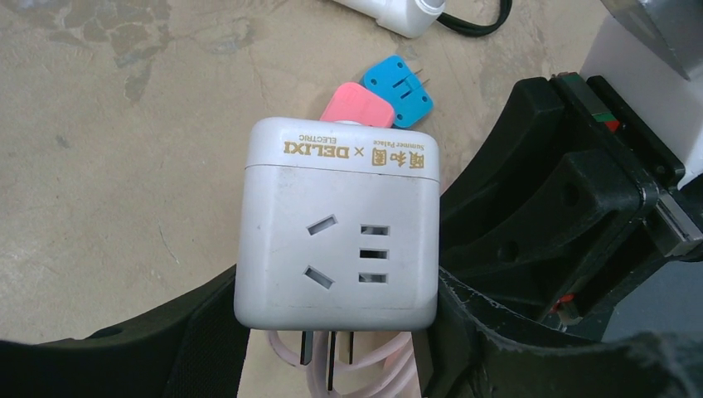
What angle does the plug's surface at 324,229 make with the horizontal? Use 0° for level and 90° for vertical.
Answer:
13°
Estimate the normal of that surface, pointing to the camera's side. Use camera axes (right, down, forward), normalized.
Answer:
[0.12, -0.14, -0.98]
